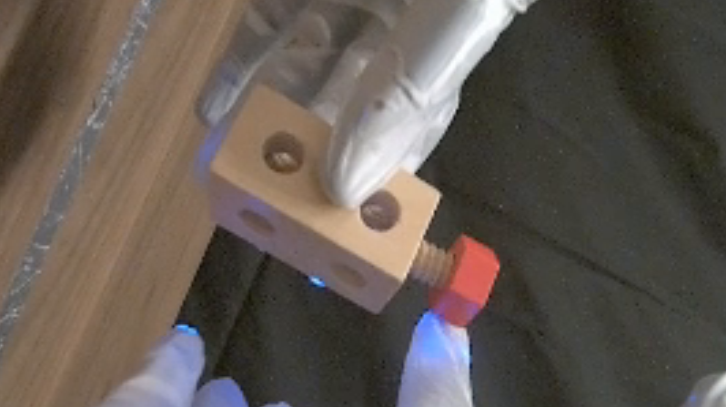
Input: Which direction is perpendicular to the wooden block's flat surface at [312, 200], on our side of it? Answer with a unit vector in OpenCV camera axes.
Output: x=0.22, y=-0.38, z=-0.90
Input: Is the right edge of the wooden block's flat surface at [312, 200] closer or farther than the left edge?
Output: farther
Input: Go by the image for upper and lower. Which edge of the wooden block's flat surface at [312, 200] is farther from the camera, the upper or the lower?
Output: upper
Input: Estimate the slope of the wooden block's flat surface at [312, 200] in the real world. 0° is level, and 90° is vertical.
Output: 82°
